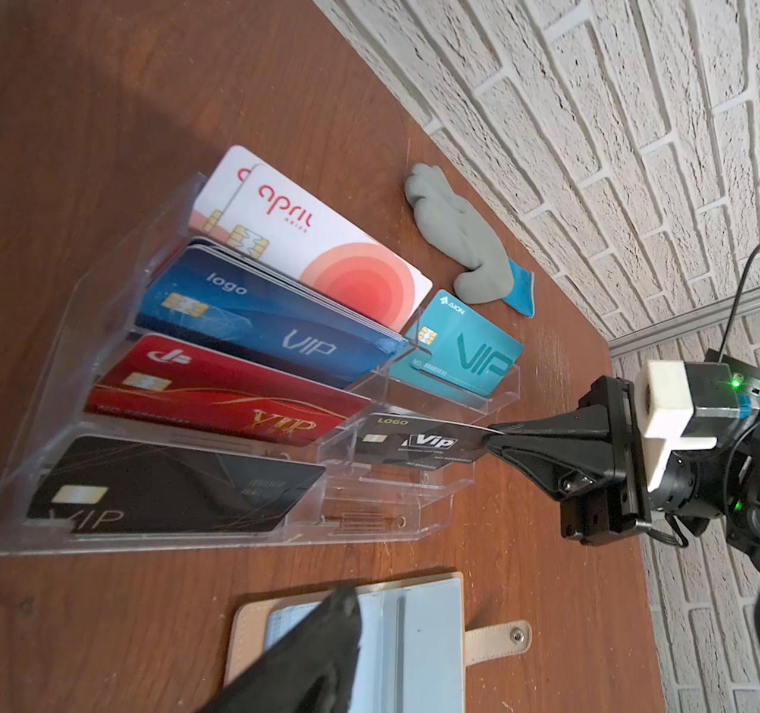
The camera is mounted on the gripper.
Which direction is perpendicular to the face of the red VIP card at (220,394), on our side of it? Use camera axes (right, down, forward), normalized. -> [0.07, 0.82, -0.57]
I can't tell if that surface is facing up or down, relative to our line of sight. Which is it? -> down
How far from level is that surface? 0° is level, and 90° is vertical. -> 78°
